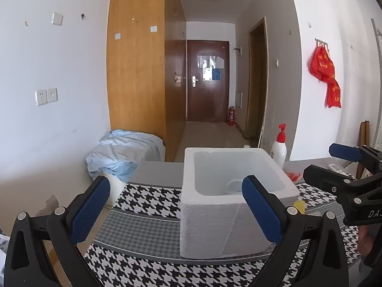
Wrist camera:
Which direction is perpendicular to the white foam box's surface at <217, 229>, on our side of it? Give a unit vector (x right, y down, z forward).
(0.01, 0.38, -0.92)

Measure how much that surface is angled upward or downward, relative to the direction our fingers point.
down by 2 degrees

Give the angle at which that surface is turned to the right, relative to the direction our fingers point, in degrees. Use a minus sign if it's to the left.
-5

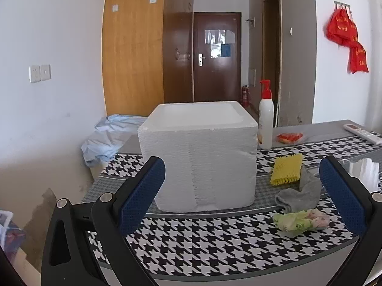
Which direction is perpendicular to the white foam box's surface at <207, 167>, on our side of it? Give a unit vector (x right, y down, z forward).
(-0.03, 0.42, -0.91)

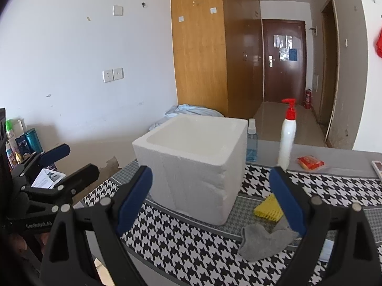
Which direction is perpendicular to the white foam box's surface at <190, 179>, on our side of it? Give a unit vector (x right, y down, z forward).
(-0.47, 0.46, -0.75)

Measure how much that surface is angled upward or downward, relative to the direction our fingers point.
down by 9 degrees

